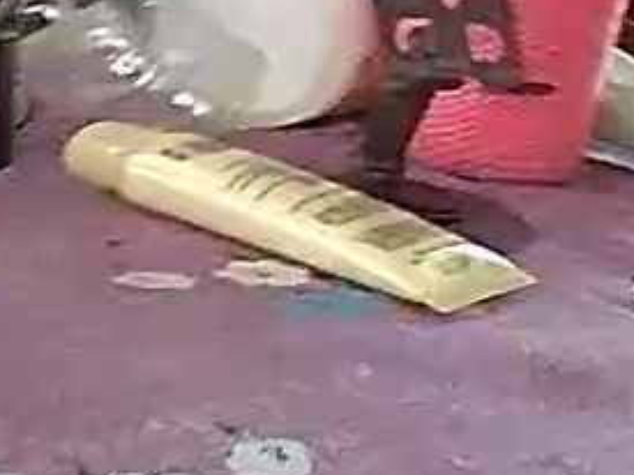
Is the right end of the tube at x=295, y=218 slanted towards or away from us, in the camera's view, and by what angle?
Towards by 28 deg
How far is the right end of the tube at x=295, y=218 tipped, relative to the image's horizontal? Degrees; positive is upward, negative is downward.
-20
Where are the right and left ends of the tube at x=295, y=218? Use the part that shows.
x=519, y=308 and x=64, y=147
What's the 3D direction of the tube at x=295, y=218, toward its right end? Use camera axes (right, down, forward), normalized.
x=0.83, y=0.34, z=-0.44
